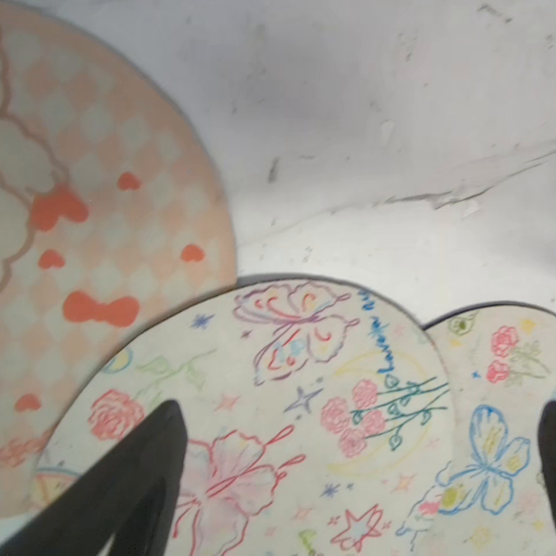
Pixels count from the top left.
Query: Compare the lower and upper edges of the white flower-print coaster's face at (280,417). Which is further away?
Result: Lower
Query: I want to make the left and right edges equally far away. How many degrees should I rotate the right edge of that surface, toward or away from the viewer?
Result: Turn it toward the viewer by 7°
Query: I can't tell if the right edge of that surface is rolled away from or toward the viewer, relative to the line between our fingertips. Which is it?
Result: Away
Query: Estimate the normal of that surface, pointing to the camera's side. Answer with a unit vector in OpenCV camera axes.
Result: (0.07, 0.30, -0.95)
